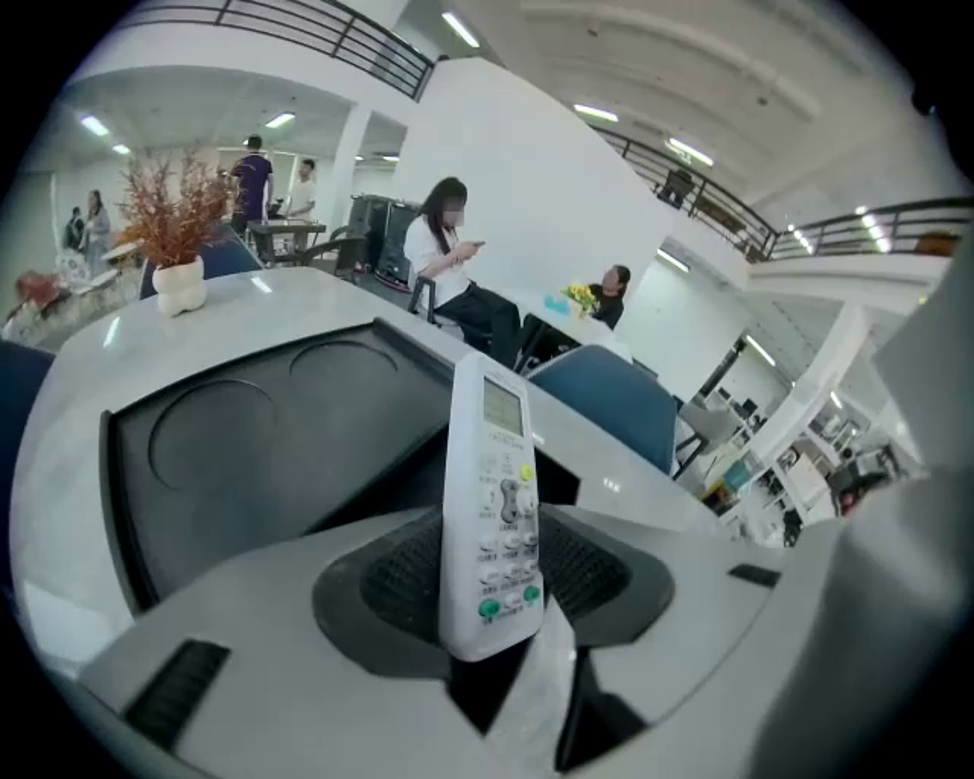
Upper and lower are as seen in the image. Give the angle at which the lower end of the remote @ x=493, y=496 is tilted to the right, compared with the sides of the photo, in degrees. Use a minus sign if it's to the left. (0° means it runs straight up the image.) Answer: 0
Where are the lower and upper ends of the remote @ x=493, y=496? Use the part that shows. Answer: x=493, y=660 and x=492, y=353
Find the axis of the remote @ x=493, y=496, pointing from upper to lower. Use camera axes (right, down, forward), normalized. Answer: x=-0.01, y=0.88, z=-0.47
